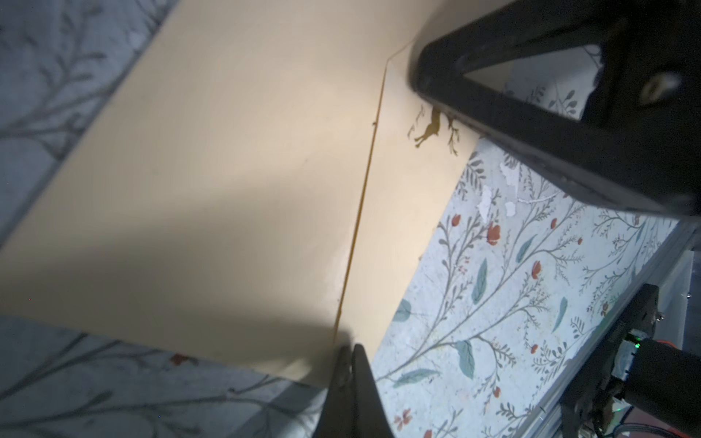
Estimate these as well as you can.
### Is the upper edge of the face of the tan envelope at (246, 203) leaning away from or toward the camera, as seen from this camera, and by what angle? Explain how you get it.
Normal (right, down, forward): [0.46, 0.15, -0.88]
Result: toward the camera by 5 degrees

